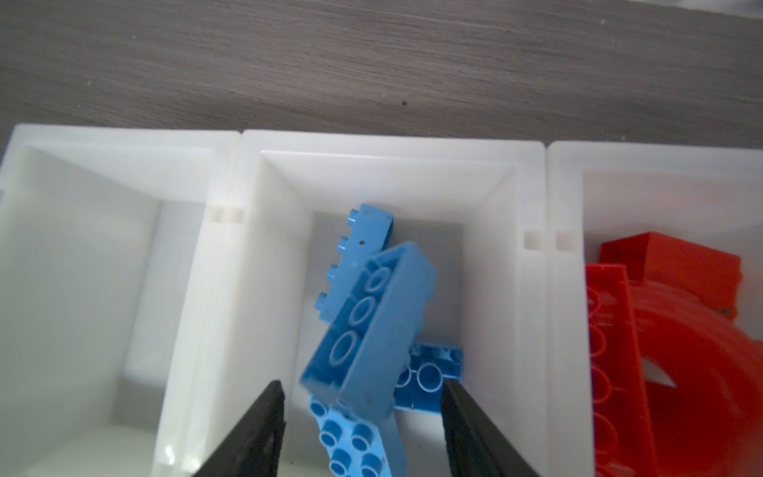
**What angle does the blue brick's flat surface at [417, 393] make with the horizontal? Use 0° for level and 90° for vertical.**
0 deg

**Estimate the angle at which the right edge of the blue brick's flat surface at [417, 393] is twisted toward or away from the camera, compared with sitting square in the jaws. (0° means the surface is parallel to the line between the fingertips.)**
7 deg toward the camera

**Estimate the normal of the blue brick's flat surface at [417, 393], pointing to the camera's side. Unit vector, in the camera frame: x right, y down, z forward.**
(-0.05, -0.22, -0.97)

